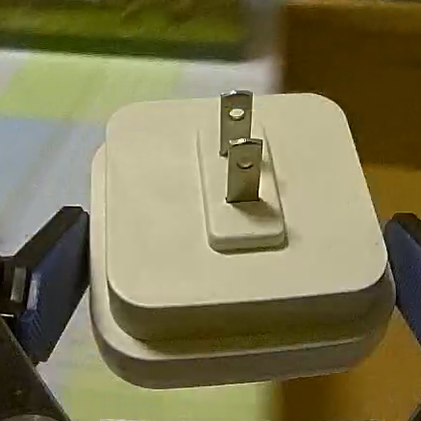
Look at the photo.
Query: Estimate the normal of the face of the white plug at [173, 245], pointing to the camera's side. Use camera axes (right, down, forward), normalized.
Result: x=0.00, y=-0.60, z=-0.80
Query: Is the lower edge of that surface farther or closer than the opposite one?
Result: Closer.
